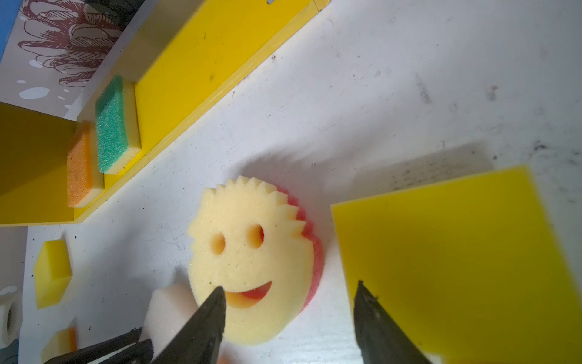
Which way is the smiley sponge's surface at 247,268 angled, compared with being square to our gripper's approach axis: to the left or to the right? To the left.
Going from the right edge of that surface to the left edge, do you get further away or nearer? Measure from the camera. Further away.
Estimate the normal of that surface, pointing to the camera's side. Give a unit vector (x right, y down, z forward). (-0.48, -0.10, -0.87)
